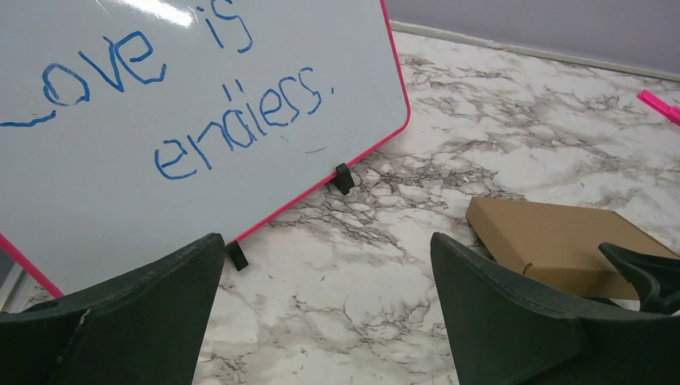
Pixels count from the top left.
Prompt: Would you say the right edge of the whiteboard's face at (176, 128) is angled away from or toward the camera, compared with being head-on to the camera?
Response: away from the camera

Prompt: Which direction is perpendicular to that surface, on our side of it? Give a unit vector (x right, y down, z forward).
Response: (0.59, 0.20, -0.78)

